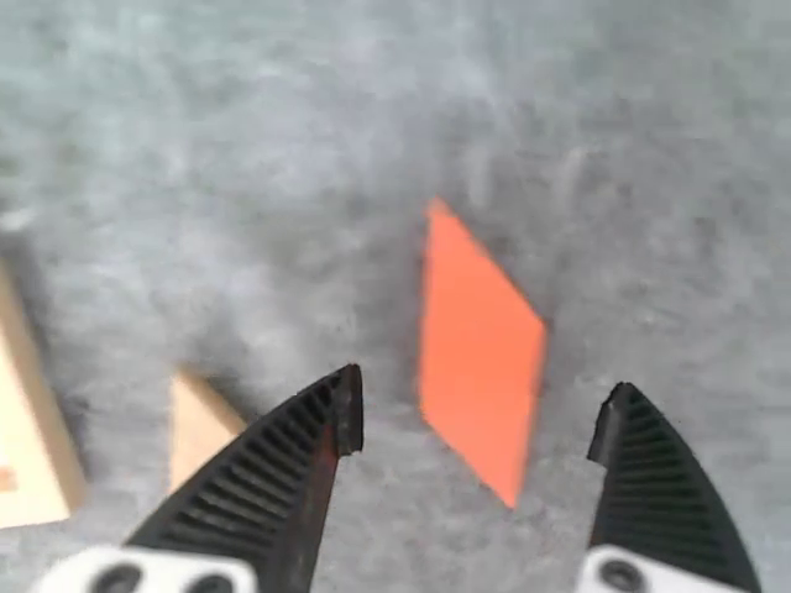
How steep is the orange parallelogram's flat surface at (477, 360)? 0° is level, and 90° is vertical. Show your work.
Normal (right, down, forward): x=-0.02, y=0.27, z=-0.96
Up: x=-0.01, y=0.26, z=-0.96
Result: 1°

